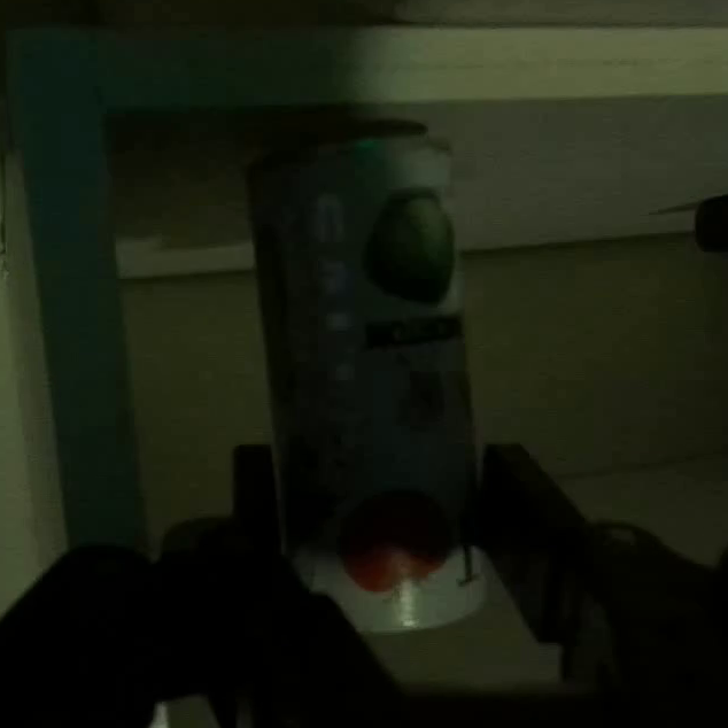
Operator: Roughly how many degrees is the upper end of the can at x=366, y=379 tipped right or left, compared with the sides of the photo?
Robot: Left by 6 degrees
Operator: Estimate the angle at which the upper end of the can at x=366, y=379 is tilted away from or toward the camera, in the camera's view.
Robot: Toward by 4 degrees
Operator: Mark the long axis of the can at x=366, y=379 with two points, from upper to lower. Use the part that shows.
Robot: x=339, y=129 and x=393, y=630
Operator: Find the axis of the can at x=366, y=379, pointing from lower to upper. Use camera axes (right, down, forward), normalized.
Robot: (-0.11, -0.99, -0.04)
